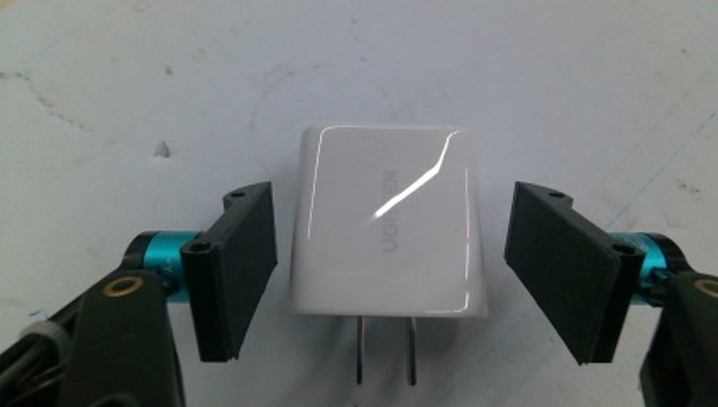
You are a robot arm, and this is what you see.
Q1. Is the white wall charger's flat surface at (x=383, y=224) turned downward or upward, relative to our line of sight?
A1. up

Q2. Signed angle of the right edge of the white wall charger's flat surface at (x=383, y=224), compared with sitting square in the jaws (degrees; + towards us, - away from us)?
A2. 1

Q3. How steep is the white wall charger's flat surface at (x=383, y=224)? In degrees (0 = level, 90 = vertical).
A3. 2 degrees

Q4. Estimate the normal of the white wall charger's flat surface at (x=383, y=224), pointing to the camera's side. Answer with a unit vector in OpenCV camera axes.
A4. (-0.01, -0.28, -0.96)

